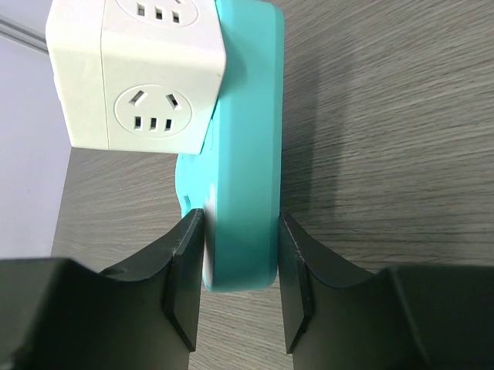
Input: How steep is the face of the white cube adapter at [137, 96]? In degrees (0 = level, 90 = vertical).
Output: 85 degrees
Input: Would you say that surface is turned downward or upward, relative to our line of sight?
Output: Downward
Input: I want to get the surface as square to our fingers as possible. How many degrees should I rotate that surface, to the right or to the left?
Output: Turn it to the left by 13 degrees
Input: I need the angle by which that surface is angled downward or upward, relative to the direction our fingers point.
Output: Downward by 3 degrees
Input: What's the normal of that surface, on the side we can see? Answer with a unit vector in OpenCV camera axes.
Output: x=0.22, y=0.79, z=-0.58
